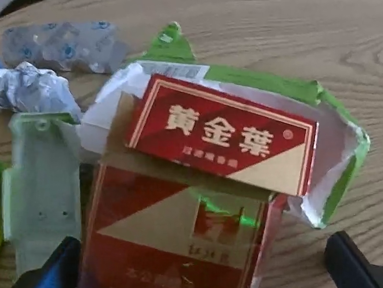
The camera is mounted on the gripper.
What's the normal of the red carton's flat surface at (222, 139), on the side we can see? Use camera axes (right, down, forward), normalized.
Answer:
(0.00, -0.32, -0.95)
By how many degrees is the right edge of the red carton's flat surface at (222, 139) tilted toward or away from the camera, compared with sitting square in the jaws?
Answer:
2° away from the camera.
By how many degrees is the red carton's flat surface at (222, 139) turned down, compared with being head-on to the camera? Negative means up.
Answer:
-20
